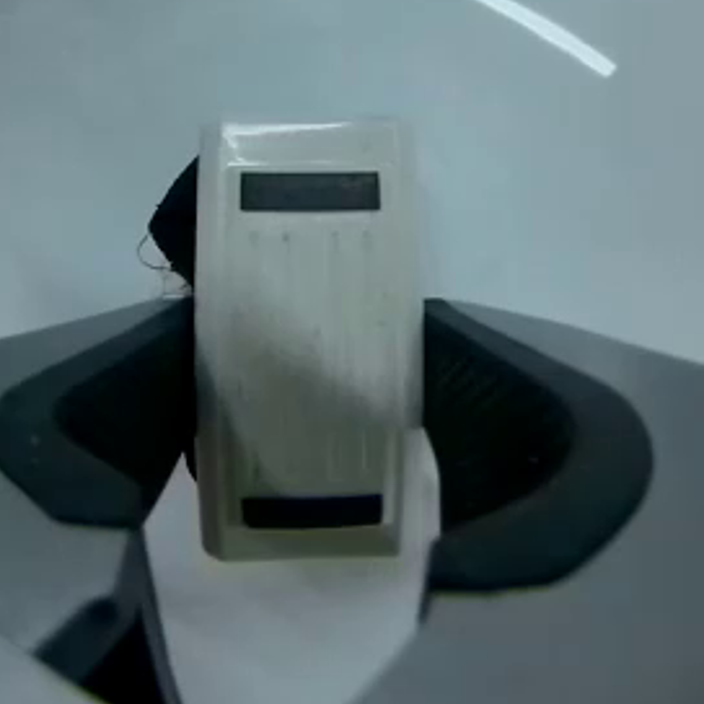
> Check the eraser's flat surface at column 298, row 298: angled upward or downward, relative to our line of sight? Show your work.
Normal (right, down, forward): x=0.05, y=0.39, z=-0.92
Result: Downward
